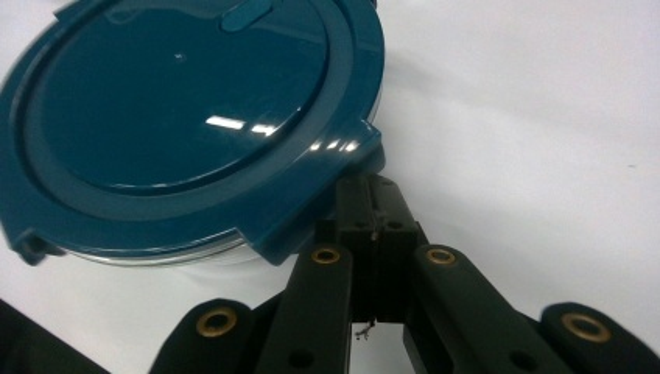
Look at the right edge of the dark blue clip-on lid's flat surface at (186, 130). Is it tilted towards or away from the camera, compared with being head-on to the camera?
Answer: Towards.
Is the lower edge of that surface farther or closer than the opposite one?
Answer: Closer.
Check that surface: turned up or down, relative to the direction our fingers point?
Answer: Up.
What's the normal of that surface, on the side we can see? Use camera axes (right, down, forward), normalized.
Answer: (-0.11, -0.38, -0.92)
